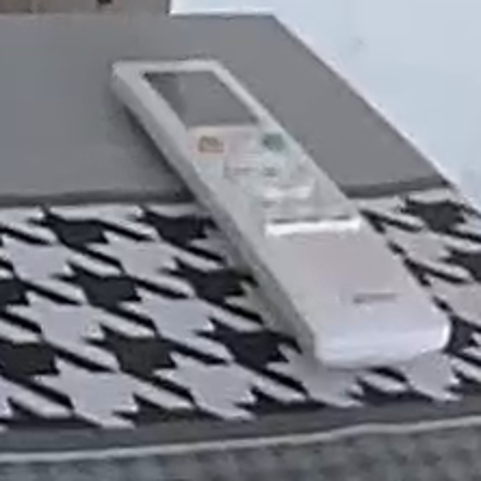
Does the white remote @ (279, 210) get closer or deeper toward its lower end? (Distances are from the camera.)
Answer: closer
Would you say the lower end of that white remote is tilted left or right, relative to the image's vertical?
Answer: right
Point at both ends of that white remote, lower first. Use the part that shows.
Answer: (416, 383) and (132, 43)
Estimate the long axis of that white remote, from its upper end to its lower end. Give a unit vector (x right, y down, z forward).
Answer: x=0.41, y=0.50, z=-0.76
